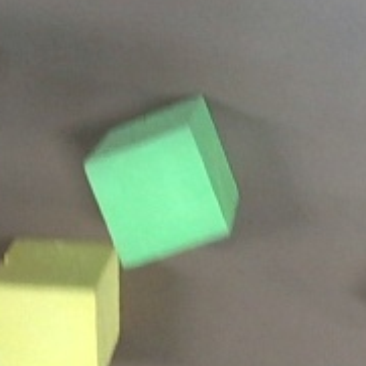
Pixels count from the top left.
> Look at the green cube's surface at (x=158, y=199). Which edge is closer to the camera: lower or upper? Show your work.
Normal (right, down, forward): [-0.15, 0.37, -0.92]
Result: Upper.
